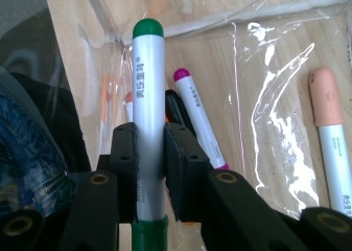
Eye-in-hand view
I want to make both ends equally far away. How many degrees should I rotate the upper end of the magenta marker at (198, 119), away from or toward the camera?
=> turn it toward the camera by 3°
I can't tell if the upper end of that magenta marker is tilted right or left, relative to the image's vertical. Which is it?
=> left
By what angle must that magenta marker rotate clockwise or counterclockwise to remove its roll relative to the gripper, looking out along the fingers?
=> turn it clockwise by 22°
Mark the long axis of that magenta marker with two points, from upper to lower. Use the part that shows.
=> (178, 68) and (219, 171)
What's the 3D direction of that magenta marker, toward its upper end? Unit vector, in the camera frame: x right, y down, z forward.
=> [-0.36, -0.93, 0.05]
